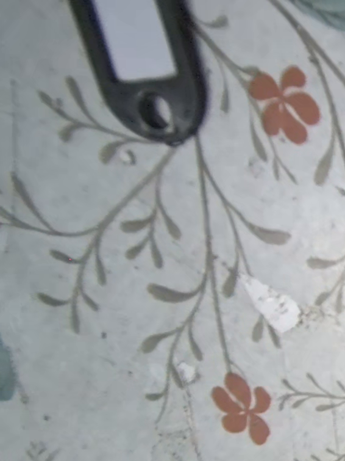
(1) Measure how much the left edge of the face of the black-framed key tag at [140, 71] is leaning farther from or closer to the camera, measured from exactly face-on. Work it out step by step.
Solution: Normal (right, down, forward): (-0.70, 0.11, -0.71)
Result: 45° farther
